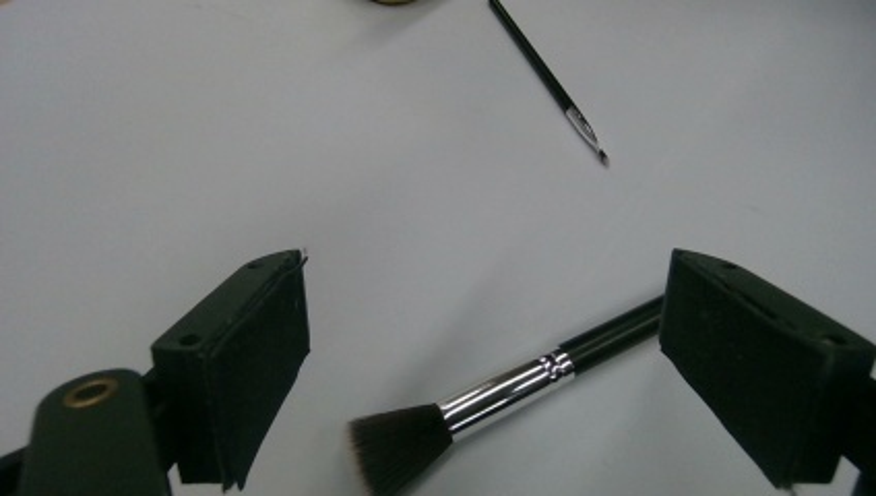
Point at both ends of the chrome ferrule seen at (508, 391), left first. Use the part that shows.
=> (445, 422) and (571, 360)
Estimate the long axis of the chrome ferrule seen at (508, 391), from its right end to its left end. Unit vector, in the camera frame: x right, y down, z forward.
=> [-0.91, 0.35, -0.23]
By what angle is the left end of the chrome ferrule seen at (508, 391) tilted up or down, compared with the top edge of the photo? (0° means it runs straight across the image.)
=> down by 26°
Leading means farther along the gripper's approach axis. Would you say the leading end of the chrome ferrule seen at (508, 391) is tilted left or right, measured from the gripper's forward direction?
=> right
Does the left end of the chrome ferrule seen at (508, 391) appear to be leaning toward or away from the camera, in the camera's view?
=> toward the camera
